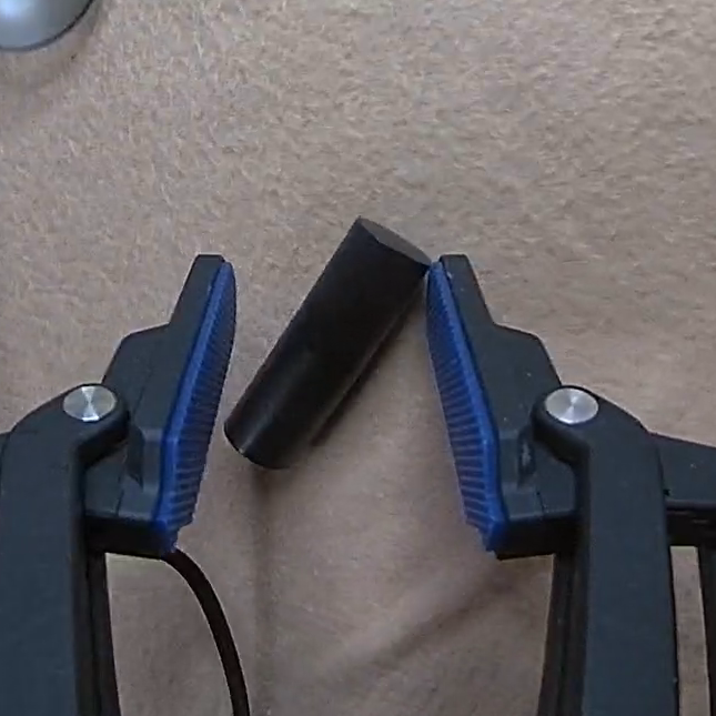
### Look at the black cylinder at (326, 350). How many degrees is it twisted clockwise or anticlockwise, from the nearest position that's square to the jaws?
32° clockwise

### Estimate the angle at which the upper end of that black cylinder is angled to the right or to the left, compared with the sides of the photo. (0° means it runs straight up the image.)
34° to the right

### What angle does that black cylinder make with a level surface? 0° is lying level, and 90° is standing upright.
1°

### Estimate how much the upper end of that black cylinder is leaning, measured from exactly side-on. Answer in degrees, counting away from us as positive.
-19

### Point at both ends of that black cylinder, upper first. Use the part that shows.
(400, 237) and (250, 460)

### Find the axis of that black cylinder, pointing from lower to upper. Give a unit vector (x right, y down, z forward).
[0.53, -0.80, -0.29]

